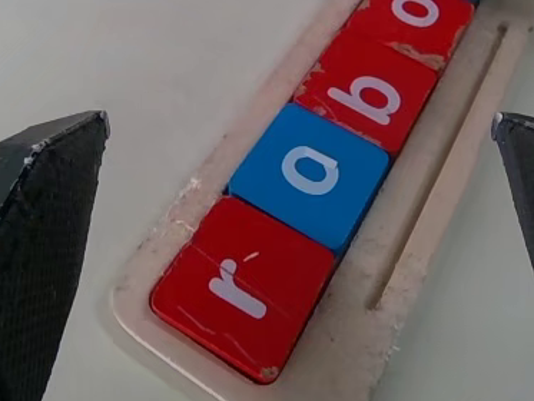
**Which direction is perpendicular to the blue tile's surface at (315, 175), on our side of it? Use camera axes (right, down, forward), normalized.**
[0.05, -0.44, -0.90]

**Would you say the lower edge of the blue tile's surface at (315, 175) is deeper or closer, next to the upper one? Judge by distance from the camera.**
closer

